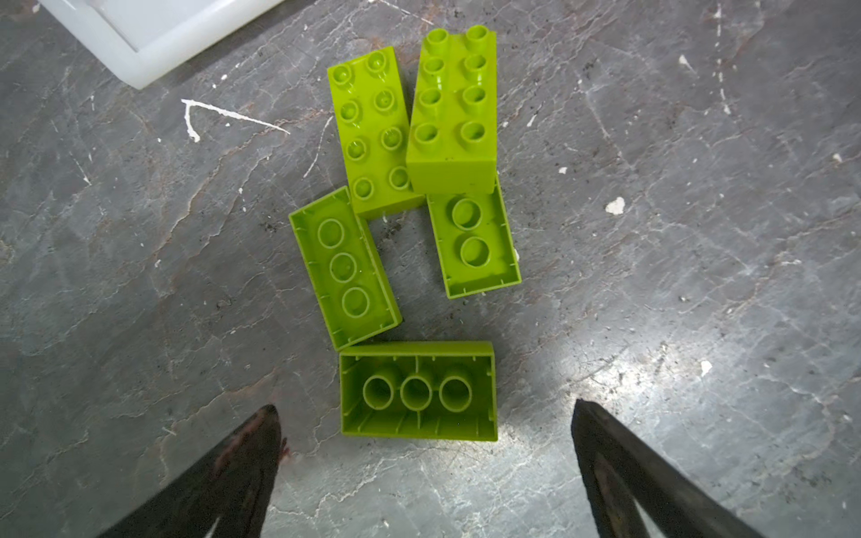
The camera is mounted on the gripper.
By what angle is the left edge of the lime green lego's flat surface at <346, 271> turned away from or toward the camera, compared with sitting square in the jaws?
Away from the camera by 10 deg.
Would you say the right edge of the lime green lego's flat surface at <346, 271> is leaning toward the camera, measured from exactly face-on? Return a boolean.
True
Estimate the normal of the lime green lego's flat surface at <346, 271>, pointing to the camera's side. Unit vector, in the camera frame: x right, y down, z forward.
[-0.16, 0.01, -0.99]
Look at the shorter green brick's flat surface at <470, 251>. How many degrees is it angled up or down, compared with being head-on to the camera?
Down by 2 deg.
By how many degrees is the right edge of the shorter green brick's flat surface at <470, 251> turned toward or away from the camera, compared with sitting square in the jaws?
Toward the camera by 11 deg.
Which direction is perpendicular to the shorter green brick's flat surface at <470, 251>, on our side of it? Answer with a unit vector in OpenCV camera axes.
[-0.18, 0.10, -0.98]
